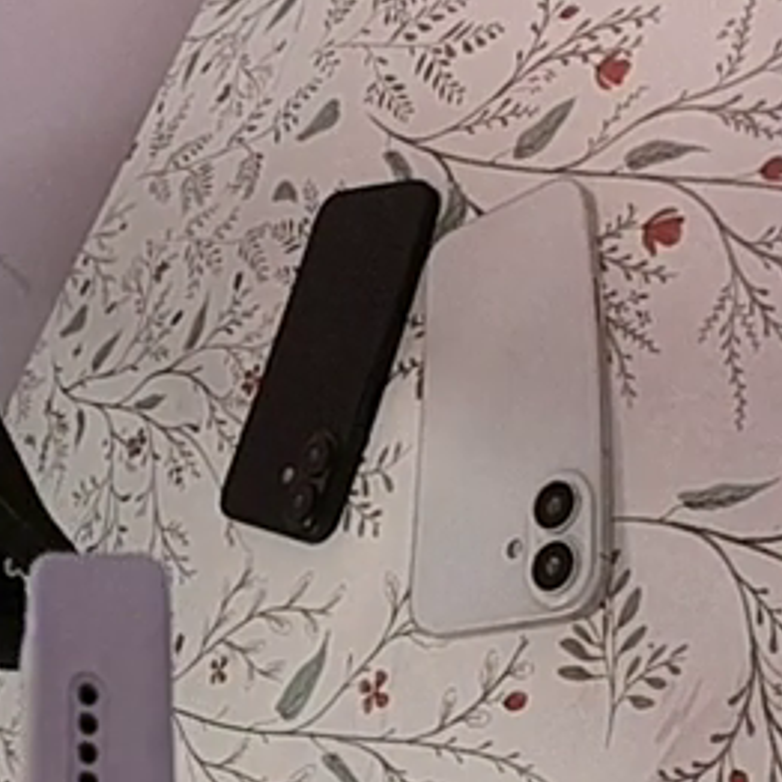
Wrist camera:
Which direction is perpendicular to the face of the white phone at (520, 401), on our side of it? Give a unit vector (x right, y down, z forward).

(-0.70, -0.36, -0.62)

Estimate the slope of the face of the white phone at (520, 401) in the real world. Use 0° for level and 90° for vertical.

1°

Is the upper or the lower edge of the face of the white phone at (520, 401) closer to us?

lower

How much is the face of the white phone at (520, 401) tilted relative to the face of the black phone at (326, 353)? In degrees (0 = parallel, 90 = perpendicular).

1°

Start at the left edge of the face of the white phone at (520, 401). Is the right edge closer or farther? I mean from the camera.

closer

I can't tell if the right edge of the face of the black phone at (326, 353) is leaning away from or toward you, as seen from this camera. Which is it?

toward

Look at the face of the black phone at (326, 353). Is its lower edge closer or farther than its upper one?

closer

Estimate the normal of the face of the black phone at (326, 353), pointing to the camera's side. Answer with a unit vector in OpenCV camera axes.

(-0.68, -0.36, -0.63)

